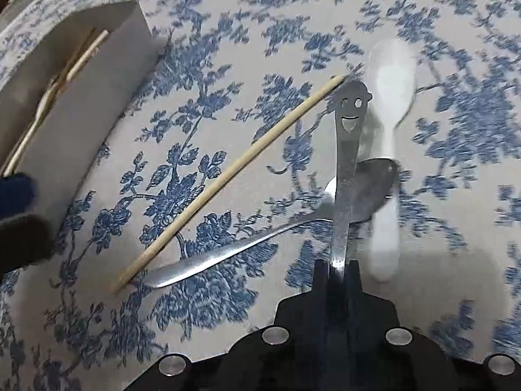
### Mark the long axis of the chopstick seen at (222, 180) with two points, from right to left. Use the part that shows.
(342, 75) and (113, 293)

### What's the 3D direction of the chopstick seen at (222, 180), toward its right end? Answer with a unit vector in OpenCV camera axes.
(0.70, -0.68, 0.22)

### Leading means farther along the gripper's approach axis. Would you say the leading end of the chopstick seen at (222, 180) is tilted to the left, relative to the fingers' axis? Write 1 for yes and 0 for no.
0

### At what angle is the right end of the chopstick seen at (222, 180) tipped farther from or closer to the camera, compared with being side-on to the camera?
farther by 12°

